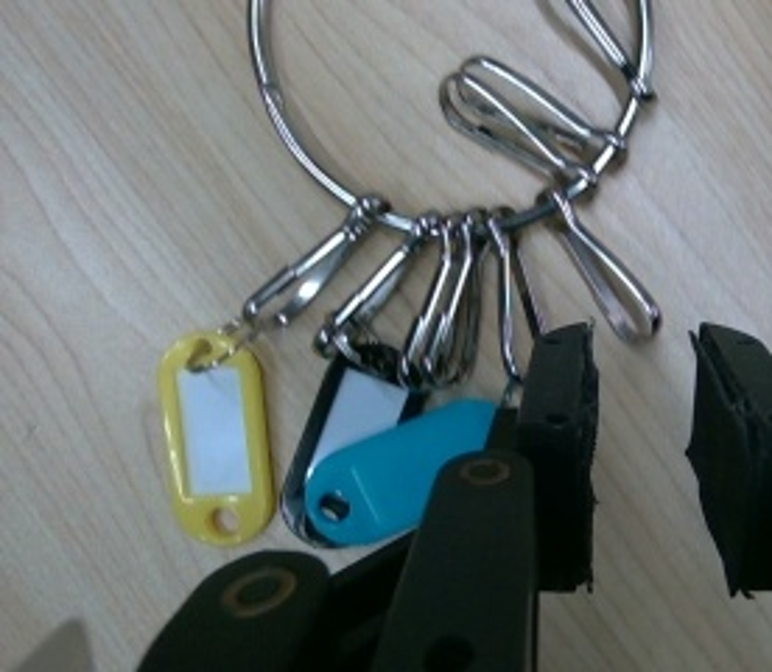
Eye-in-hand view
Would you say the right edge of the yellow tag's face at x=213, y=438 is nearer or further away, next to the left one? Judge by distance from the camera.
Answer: nearer
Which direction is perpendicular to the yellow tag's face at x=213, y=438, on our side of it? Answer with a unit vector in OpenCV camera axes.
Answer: (-0.28, 0.06, -0.96)
